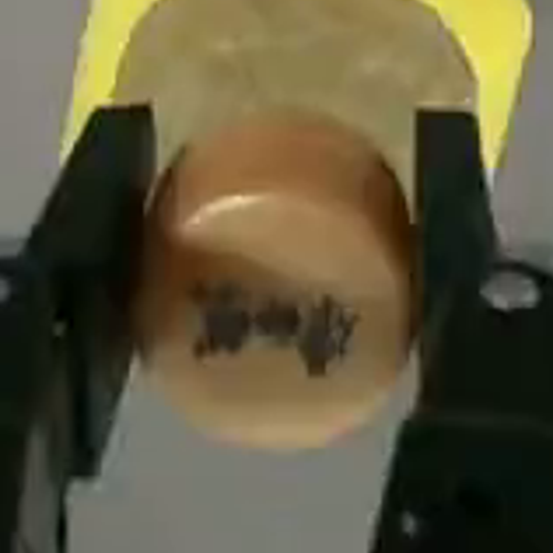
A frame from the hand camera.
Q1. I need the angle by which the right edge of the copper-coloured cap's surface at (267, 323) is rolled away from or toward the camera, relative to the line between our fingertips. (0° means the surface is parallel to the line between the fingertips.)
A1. Away by 5 degrees.

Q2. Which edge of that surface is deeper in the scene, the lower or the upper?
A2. Lower.

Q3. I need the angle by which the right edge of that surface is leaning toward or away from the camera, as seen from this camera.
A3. Away by 1 degree.

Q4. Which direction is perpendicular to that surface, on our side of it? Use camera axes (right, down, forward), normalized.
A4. x=0.01, y=0.46, z=-0.89

